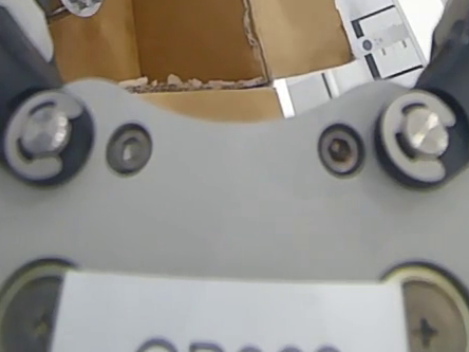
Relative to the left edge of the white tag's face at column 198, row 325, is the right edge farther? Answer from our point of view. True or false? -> false
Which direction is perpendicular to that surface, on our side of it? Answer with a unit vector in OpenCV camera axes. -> x=-0.10, y=-0.26, z=-0.96
